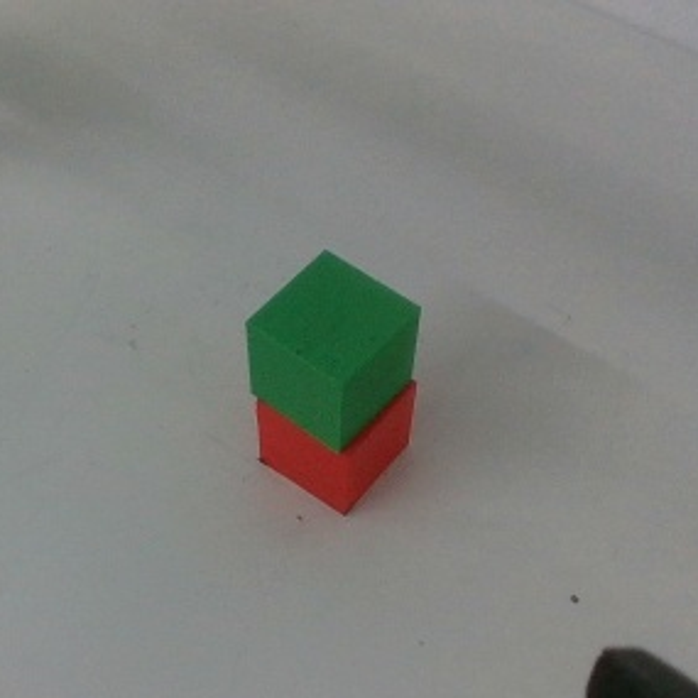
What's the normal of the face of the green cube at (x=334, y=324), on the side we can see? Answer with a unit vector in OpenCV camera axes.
(0.00, -0.60, -0.80)

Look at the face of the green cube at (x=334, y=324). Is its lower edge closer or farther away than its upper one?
closer

